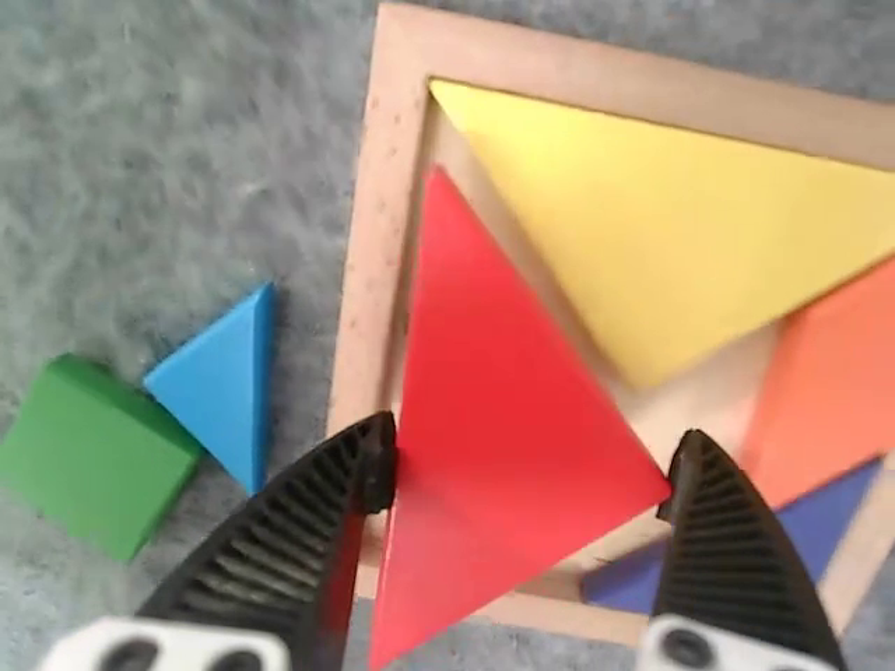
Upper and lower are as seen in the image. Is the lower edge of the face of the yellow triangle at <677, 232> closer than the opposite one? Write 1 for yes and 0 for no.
0
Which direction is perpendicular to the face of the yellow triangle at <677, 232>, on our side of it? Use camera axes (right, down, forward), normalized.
(-0.08, 0.36, -0.93)
